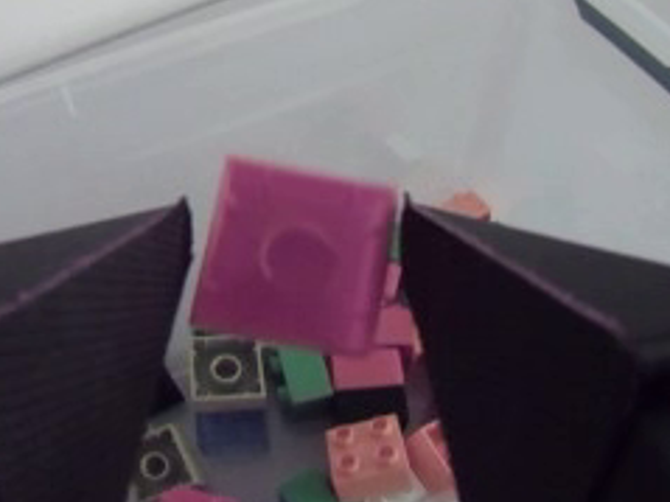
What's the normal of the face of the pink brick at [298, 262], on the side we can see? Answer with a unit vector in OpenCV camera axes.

x=0.02, y=0.09, z=-1.00

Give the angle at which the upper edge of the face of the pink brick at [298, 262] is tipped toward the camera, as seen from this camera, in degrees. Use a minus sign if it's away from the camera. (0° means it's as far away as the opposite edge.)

6

